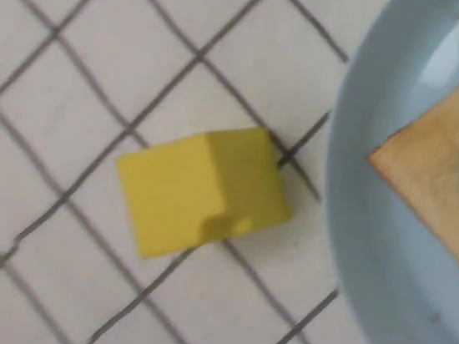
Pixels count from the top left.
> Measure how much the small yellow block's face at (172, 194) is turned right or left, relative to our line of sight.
Left by 36 degrees.
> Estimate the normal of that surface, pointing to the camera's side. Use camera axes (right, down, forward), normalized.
x=-0.54, y=0.12, z=-0.83
